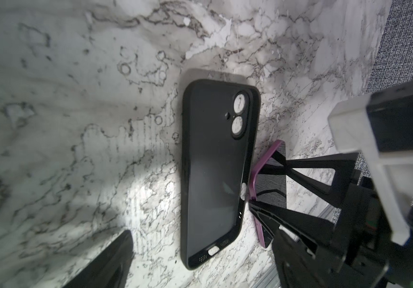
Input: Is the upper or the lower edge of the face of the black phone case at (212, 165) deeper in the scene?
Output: The lower edge.
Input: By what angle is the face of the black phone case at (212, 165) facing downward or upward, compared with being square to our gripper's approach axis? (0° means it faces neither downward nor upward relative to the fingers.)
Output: 8 degrees upward.
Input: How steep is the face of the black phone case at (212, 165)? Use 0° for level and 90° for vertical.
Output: 2 degrees.
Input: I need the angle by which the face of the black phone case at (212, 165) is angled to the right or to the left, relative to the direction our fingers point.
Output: 36 degrees to the right.
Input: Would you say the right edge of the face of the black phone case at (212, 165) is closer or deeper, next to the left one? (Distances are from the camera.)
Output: Deeper.
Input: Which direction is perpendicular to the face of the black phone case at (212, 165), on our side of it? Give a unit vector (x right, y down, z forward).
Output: (0.62, 0.25, -0.74)
